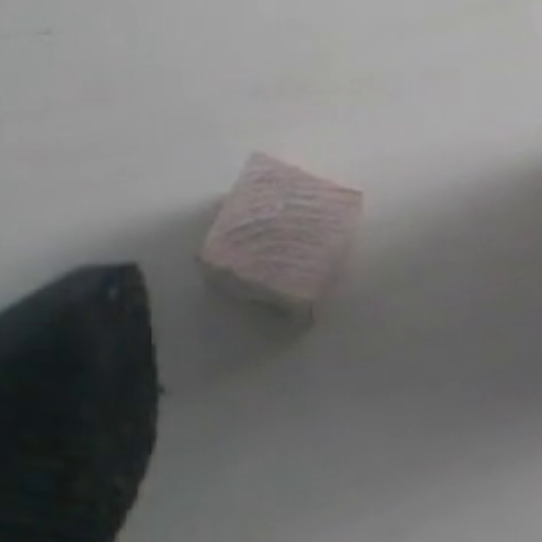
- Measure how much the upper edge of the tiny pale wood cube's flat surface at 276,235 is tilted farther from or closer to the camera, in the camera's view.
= farther from the camera by 13°
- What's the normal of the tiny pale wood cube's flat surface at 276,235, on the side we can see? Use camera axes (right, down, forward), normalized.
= (-0.06, -0.20, -0.98)
